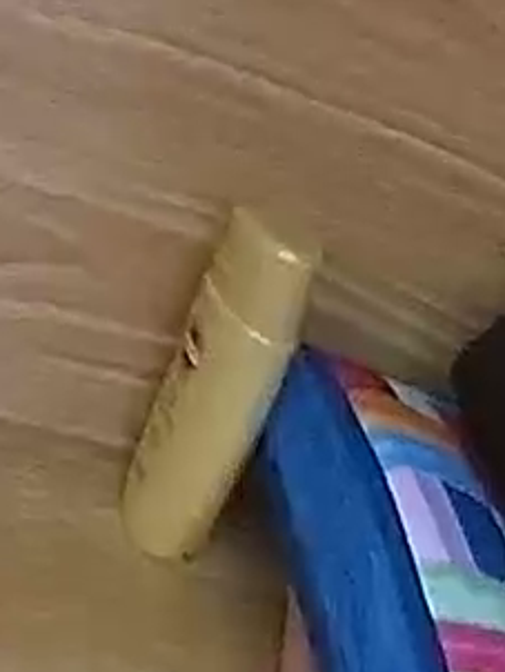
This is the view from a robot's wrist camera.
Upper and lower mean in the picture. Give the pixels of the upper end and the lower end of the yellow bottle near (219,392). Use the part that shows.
(285,226) and (144,555)
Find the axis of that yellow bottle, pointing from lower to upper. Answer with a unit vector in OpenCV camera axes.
[0.39, -0.84, -0.39]
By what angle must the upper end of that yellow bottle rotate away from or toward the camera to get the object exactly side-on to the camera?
Turn it away from the camera by 26°.
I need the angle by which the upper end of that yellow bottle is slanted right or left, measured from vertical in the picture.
Right by 23°.
